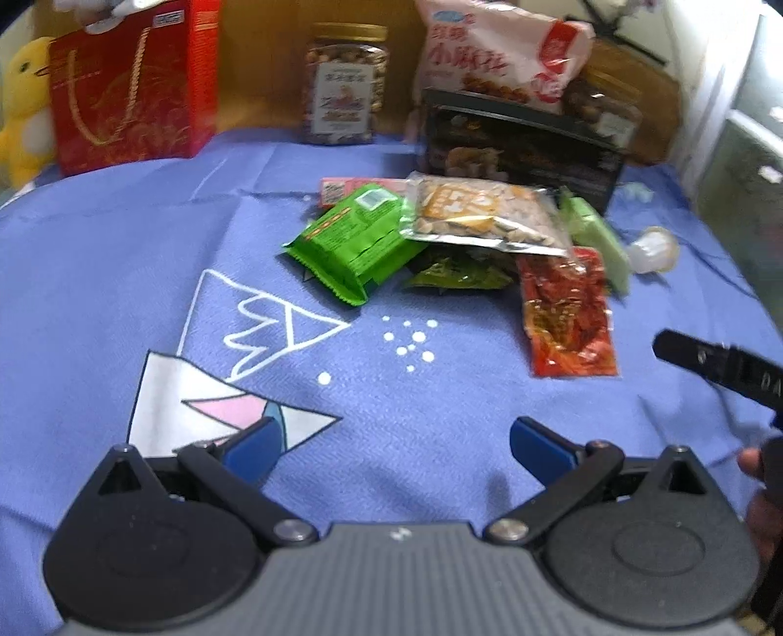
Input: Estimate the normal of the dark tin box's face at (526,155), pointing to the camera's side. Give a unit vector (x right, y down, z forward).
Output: x=0.01, y=0.67, z=-0.74
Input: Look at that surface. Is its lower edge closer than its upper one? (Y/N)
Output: N
